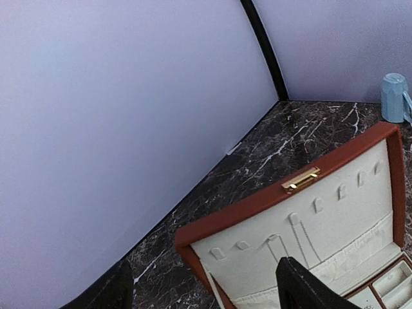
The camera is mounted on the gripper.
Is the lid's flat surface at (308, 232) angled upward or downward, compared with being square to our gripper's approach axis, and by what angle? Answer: up by 9°
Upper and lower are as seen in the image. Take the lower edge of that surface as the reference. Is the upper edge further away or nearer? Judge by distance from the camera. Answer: nearer
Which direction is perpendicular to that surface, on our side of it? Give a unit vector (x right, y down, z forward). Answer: [0.02, 0.25, -0.97]
